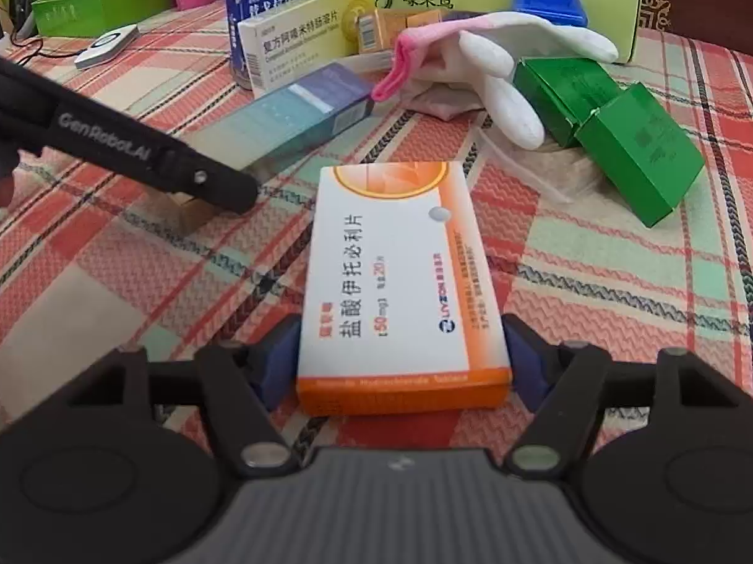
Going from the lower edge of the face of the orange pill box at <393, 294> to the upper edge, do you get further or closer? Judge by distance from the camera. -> further
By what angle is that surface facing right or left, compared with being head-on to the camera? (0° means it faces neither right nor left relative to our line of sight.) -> left by 2 degrees
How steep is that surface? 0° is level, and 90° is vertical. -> 1 degree
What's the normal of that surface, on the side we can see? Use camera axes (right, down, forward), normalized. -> (-0.06, -0.64, -0.77)
